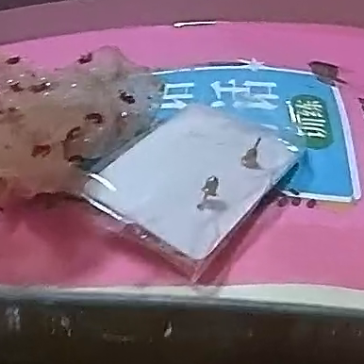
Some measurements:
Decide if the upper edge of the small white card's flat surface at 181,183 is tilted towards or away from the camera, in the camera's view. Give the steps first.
Normal (right, down, forward): (0.09, -0.73, -0.68)
Result: away
